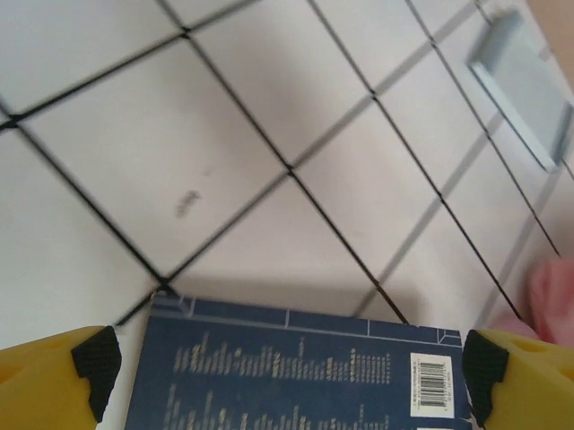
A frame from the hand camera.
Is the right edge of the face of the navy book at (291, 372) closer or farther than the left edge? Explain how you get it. Normal (right, down, forward): (0.35, -0.26, -0.90)
Result: farther
